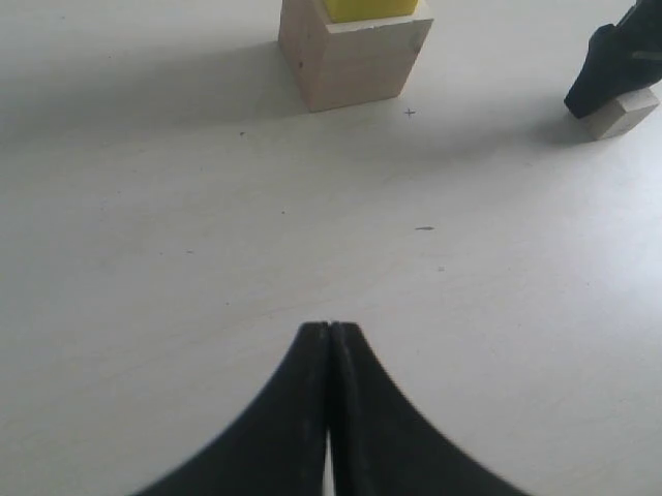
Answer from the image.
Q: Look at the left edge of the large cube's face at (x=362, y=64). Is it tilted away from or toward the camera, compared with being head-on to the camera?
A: toward
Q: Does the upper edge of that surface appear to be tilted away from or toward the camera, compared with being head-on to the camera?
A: toward
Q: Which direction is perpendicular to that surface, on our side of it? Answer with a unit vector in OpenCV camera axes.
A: [0.35, 0.87, -0.34]
